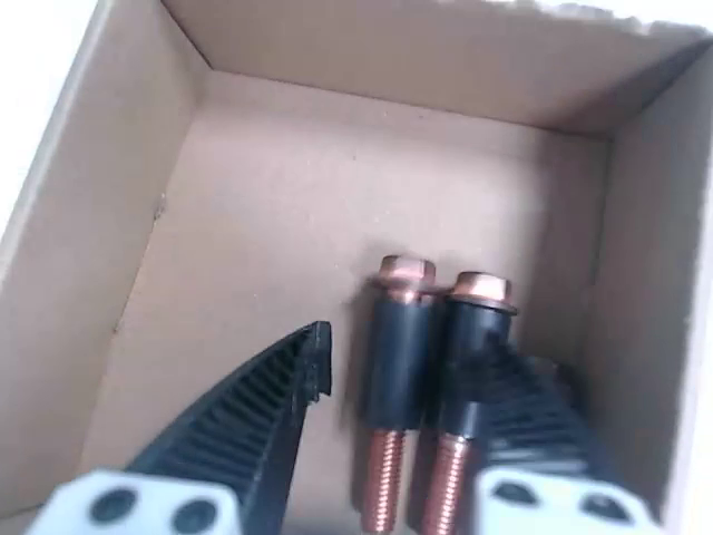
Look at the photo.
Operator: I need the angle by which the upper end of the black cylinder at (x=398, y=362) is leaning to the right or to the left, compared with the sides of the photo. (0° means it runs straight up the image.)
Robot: 3° to the right
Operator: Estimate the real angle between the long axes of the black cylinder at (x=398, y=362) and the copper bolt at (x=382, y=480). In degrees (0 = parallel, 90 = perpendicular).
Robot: 6°
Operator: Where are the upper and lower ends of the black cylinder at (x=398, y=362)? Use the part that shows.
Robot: (x=402, y=297) and (x=394, y=430)
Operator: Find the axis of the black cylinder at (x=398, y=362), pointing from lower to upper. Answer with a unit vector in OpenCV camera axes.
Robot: (0.07, -0.99, 0.13)
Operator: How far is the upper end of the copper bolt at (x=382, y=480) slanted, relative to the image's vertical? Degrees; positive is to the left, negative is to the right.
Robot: -7
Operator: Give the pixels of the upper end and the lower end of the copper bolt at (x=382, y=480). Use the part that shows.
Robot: (x=389, y=429) and (x=376, y=534)
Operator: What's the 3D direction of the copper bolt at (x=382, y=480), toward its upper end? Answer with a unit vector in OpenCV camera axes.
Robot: (0.13, -0.99, 0.05)
